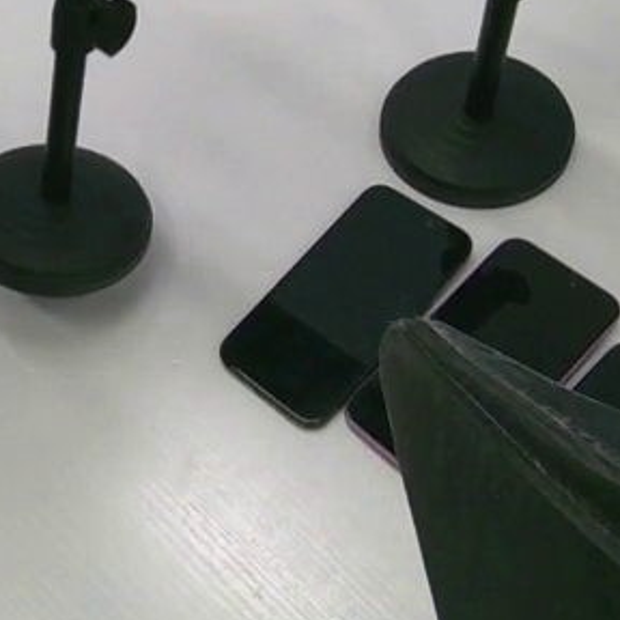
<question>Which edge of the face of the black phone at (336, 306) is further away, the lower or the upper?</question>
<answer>The upper edge</answer>
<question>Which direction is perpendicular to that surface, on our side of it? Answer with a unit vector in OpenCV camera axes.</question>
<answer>x=-0.01, y=-0.46, z=-0.89</answer>
